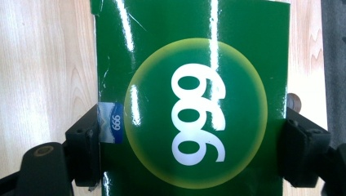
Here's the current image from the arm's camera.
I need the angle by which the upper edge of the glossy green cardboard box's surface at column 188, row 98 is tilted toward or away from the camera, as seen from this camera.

6° toward

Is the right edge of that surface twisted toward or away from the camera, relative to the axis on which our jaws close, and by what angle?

2° away

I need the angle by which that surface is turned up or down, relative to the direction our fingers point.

13° up

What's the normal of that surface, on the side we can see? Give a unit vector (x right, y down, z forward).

[0.05, 0.09, -0.99]

